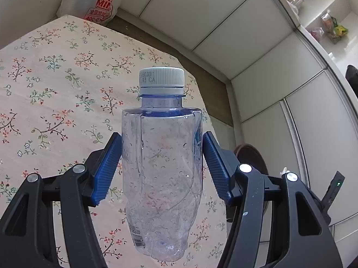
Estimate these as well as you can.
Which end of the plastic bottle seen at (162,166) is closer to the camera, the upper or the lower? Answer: upper
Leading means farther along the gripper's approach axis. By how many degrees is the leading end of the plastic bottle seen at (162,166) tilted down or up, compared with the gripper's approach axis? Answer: up by 69°
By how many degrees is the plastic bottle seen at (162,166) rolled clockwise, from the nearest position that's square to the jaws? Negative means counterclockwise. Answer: 1
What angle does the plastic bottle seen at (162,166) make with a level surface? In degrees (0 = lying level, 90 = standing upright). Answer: 27°
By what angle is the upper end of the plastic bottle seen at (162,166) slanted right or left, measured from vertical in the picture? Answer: right by 1°
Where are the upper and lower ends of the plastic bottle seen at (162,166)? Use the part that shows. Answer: (164,67) and (160,261)
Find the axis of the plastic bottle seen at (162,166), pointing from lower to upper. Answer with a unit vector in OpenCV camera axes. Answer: [0.02, -0.99, -0.13]
